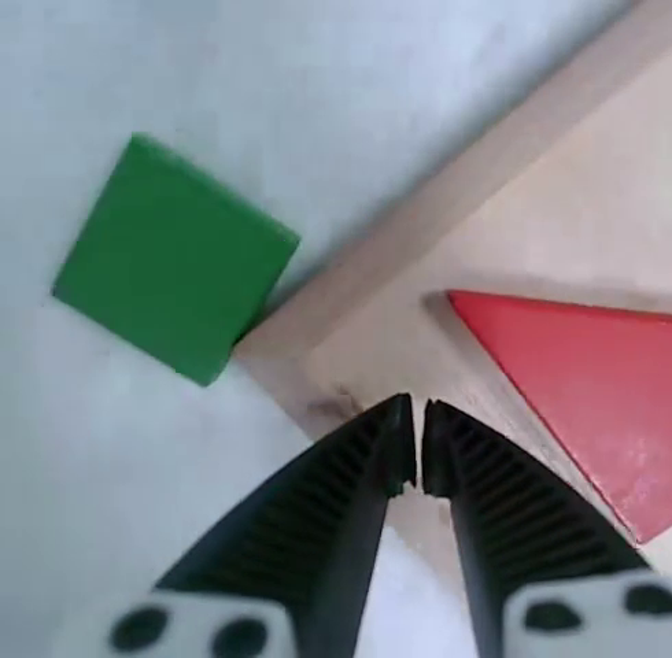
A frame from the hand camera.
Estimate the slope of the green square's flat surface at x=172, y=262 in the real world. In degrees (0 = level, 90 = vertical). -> 2°
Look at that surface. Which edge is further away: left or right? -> left
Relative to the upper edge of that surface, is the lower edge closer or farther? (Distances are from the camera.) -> farther
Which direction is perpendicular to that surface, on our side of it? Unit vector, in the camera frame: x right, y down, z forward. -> [-0.19, 0.26, -0.95]
